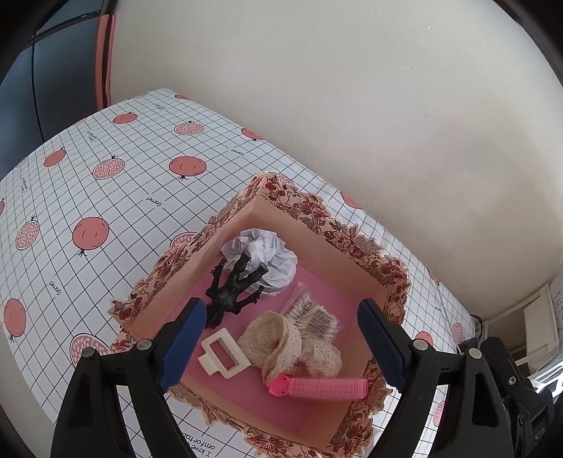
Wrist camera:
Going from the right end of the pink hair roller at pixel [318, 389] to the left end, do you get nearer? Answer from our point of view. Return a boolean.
False

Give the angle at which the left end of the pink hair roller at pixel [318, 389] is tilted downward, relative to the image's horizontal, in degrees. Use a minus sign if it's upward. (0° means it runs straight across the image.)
-4

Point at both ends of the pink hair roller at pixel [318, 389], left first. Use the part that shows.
[269, 383] and [367, 389]

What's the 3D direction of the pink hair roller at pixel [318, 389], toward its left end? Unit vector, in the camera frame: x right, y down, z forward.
[-0.82, 0.28, 0.50]

